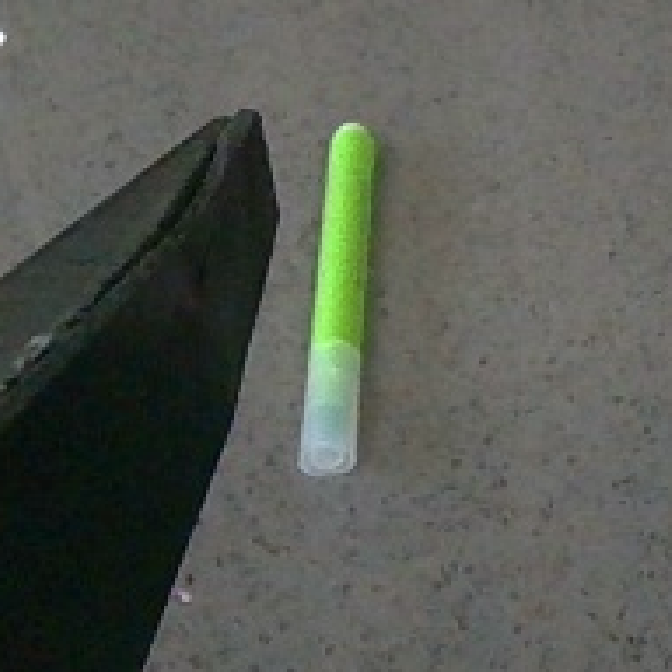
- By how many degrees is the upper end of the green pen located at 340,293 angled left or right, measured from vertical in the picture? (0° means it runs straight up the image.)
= 4° right
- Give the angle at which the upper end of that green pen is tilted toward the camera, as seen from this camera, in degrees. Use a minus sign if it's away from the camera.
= -42
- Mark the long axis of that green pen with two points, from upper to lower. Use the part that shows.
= 350,123 and 328,474
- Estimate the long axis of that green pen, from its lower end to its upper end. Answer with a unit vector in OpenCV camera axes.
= [0.02, -0.77, 0.64]
